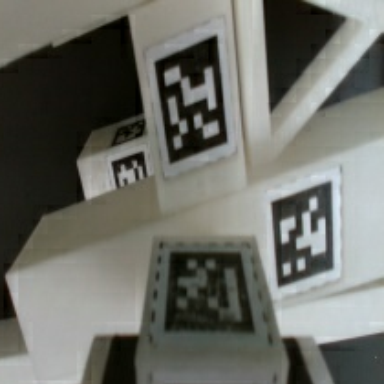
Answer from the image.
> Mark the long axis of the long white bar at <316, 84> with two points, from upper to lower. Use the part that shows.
<371, 15> and <268, 142>
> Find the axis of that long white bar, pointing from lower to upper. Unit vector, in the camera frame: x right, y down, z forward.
x=0.80, y=-0.58, z=-0.15
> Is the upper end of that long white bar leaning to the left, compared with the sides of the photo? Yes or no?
no
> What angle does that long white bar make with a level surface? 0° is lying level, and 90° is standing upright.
4 degrees
